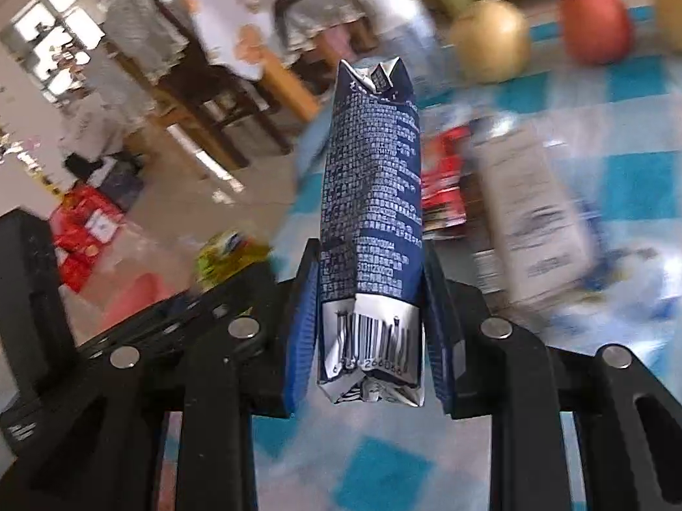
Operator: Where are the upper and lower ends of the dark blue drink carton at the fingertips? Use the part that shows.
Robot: (371, 57) and (373, 407)
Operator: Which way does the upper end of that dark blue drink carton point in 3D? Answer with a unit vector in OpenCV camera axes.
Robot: x=0.03, y=-0.93, z=0.37
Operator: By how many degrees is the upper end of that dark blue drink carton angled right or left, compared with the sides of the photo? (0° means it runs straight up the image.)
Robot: 0 deg
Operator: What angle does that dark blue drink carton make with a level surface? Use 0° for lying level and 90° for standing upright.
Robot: 12 deg
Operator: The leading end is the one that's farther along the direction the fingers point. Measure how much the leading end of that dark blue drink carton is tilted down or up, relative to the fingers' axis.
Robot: 39 deg up
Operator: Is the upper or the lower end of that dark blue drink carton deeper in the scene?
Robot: upper
